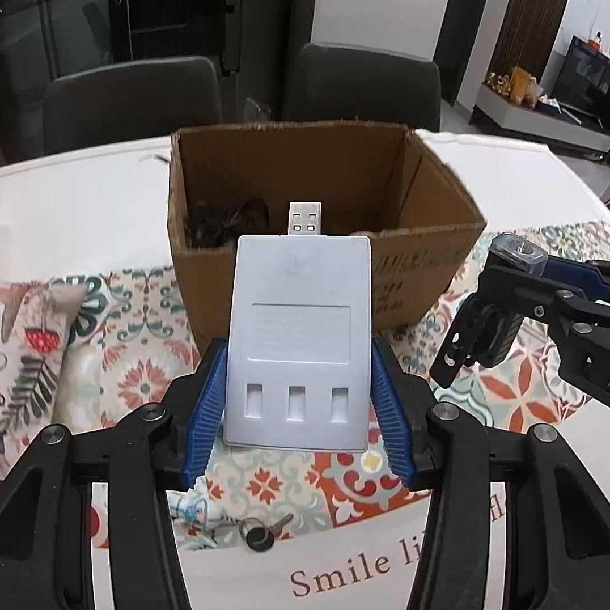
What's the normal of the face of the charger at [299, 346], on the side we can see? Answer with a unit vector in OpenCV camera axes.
(0.01, -0.17, -0.99)
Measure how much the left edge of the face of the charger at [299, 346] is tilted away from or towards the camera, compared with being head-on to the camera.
0 degrees.
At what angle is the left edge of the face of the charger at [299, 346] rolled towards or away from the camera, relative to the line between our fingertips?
1 degree away from the camera.
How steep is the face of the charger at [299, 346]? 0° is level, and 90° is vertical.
24 degrees.
